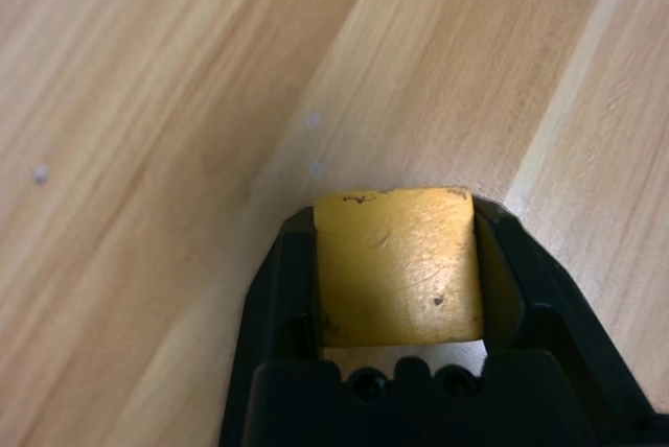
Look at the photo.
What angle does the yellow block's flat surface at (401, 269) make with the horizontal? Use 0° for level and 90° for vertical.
4°
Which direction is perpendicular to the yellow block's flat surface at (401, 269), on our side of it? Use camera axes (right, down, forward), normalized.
(-0.09, -0.08, -0.99)
